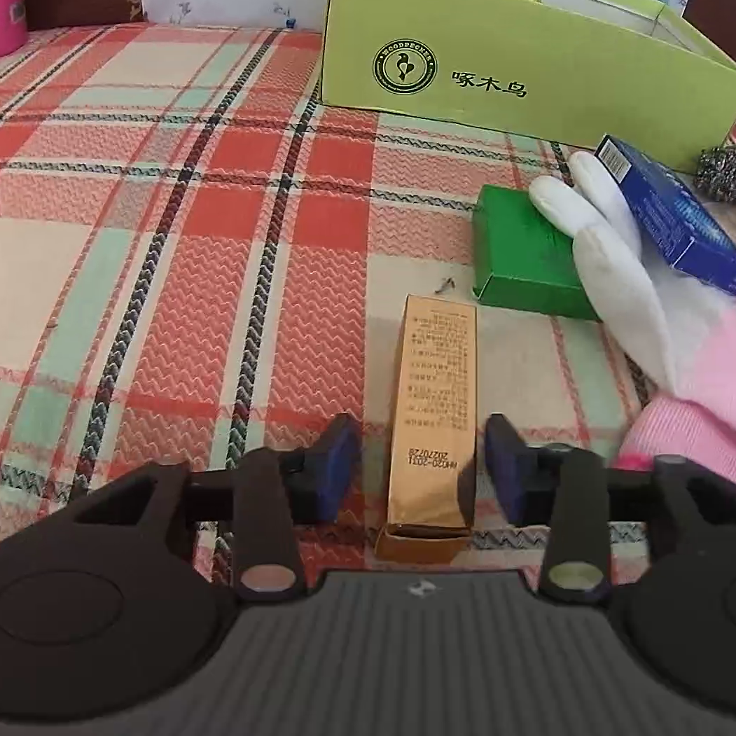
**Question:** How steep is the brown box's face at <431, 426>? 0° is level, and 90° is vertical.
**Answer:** 6 deg

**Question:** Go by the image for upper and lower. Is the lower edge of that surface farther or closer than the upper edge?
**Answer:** Closer

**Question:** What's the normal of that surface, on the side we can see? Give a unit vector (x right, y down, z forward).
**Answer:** [0.01, -0.53, -0.85]

